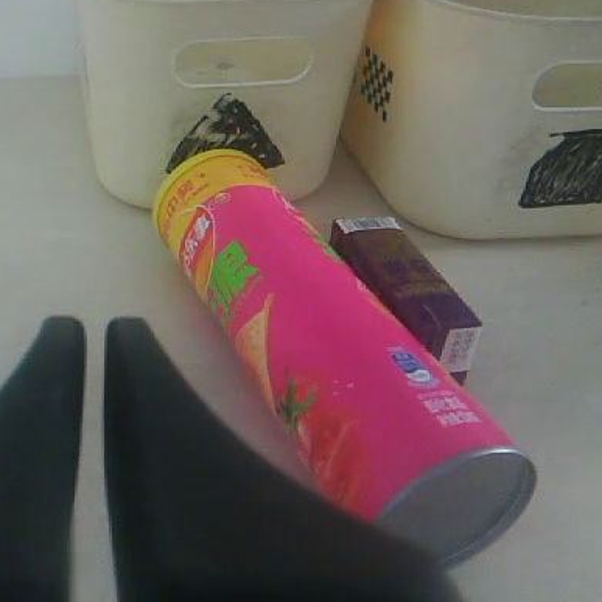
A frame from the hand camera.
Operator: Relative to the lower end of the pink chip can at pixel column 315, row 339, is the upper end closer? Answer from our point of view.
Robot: no
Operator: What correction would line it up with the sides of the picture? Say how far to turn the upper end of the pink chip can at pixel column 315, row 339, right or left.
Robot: turn it 36 degrees right
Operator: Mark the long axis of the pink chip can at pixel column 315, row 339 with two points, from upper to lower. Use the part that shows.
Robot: column 184, row 161 and column 474, row 553
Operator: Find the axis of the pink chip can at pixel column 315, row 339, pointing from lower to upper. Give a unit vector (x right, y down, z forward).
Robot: [-0.45, -0.62, 0.64]
